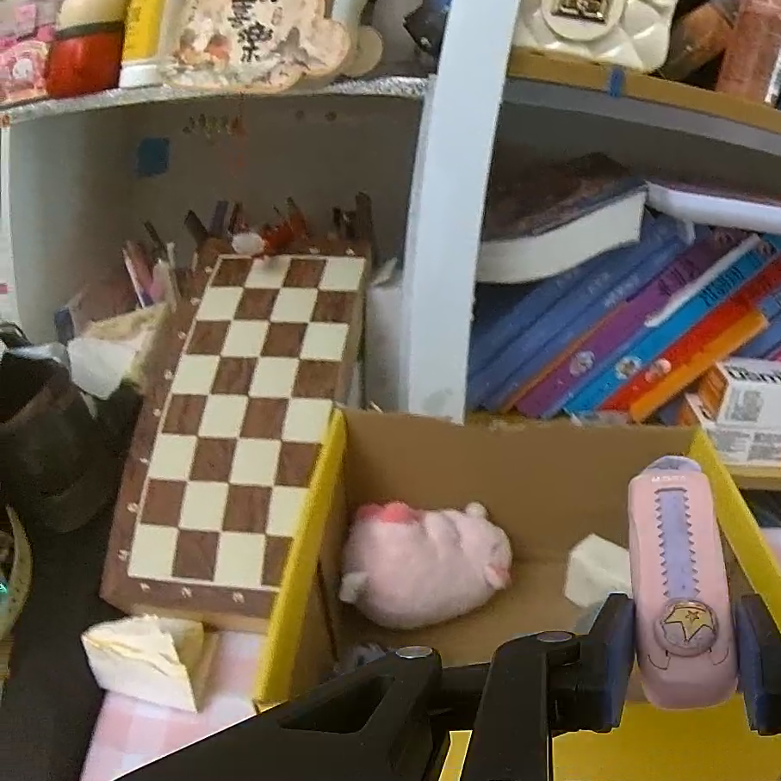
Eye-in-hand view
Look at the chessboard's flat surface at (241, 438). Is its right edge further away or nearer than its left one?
nearer
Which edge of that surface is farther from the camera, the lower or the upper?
upper
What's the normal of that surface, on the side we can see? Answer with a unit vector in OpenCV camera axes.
x=-0.07, y=-0.55, z=-0.83
